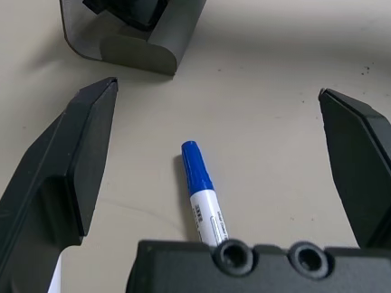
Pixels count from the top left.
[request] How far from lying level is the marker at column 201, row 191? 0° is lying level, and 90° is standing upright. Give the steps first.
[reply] Ends: upper column 187, row 141; lower column 216, row 246
Axis, lower to upper (right, down, forward): (-0.23, -0.80, 0.56)
Up: (0.04, -0.53, -0.85)
Result: 4 degrees.
